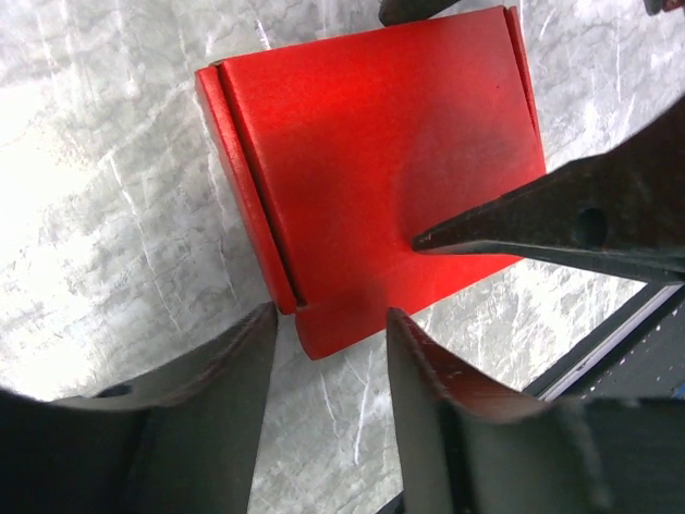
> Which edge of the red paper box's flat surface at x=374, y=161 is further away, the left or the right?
right
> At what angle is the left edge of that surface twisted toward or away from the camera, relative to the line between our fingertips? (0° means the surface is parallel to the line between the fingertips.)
toward by 25 deg
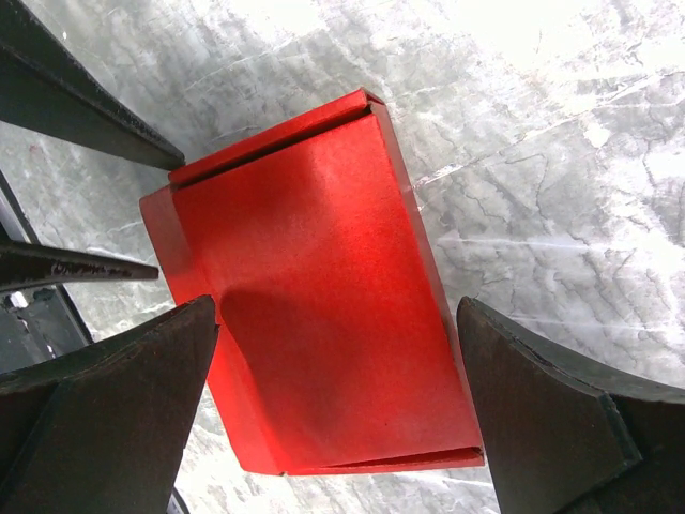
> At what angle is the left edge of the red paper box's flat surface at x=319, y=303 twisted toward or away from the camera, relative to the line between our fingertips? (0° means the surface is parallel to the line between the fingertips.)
away by 14 deg
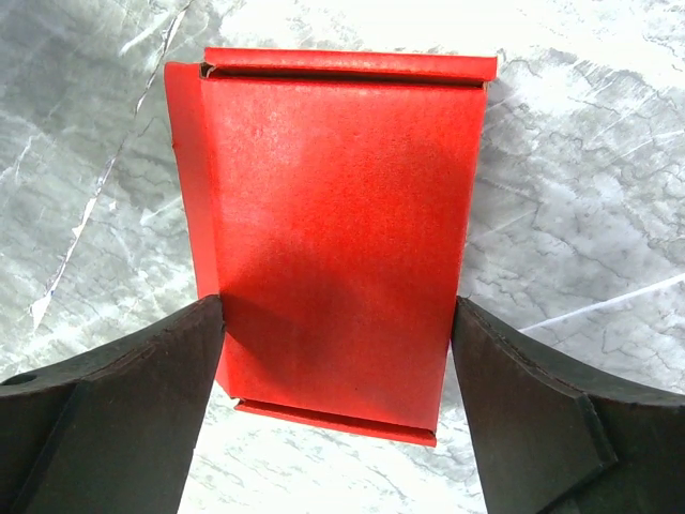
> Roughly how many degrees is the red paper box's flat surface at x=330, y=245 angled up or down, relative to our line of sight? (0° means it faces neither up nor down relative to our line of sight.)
down by 21 deg
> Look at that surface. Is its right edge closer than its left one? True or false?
true
